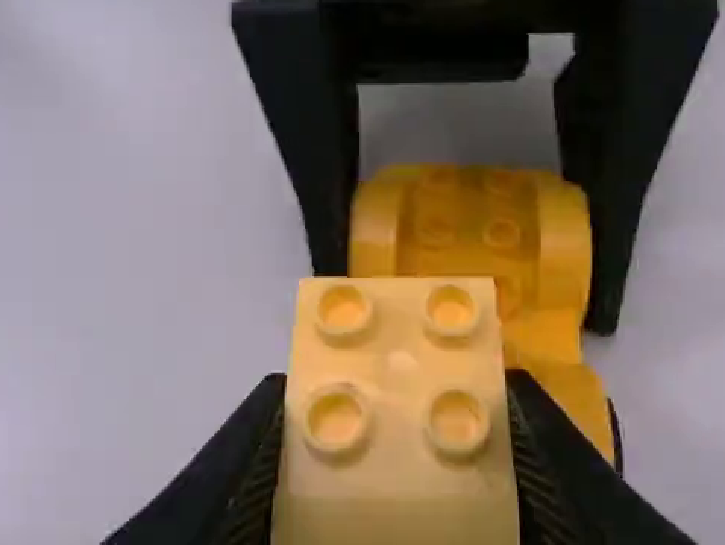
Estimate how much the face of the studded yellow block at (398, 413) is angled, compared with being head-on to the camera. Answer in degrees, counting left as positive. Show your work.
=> Normal (right, down, forward): [-0.07, -0.47, -0.88]
Result: 1
